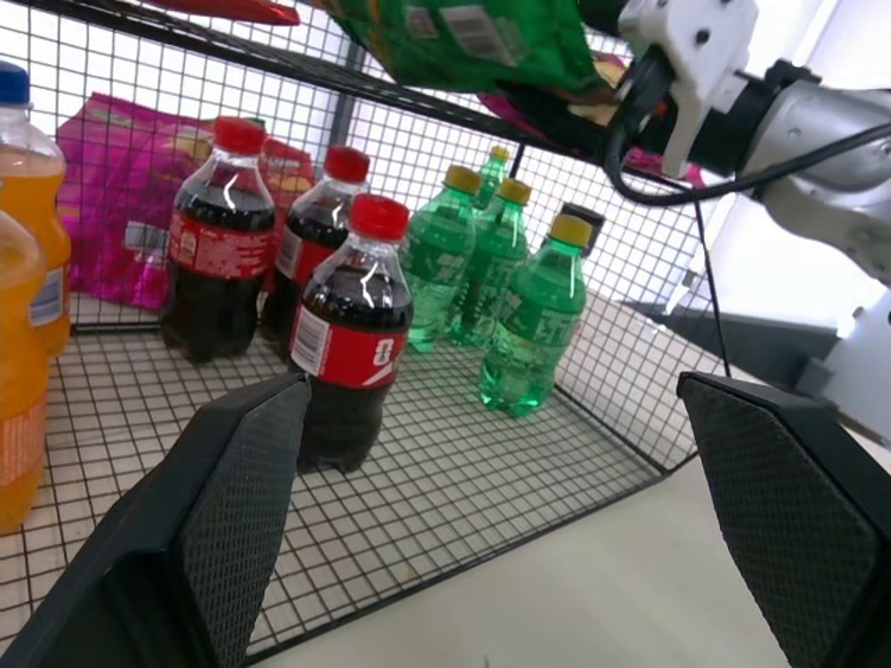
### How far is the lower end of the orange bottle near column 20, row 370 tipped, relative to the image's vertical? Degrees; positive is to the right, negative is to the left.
1

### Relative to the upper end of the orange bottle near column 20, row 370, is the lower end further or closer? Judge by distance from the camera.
Further.

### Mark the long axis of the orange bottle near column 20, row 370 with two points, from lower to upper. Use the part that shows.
column 23, row 530 and column 18, row 214

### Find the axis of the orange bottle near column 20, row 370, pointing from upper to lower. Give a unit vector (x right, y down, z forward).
x=-0.22, y=0.93, z=0.29

